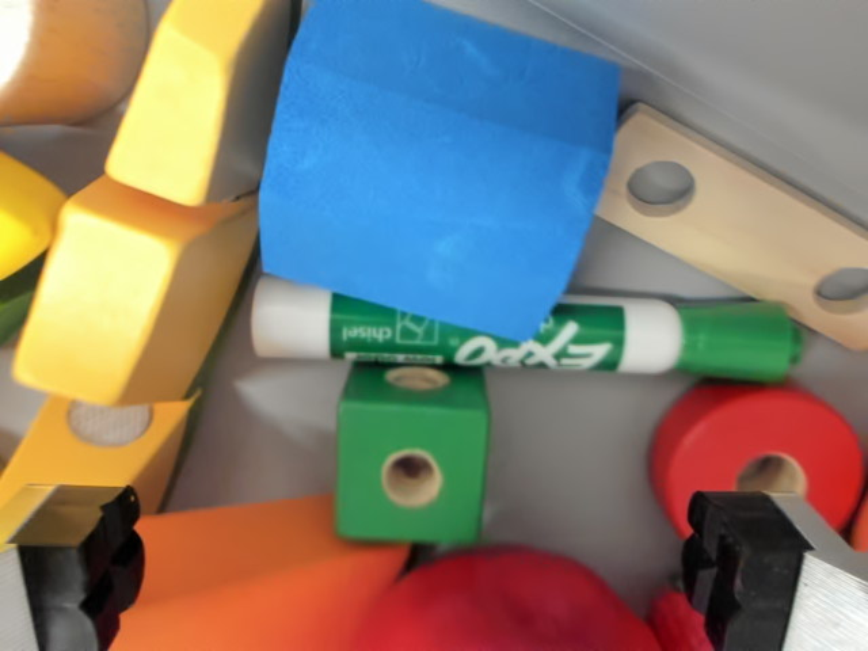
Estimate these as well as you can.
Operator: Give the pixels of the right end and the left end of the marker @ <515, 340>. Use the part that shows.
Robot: <801, 344> and <251, 335>
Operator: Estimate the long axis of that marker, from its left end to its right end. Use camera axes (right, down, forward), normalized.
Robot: (1.00, 0.02, 0.00)
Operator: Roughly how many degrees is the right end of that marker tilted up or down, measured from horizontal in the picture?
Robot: Down by 1°
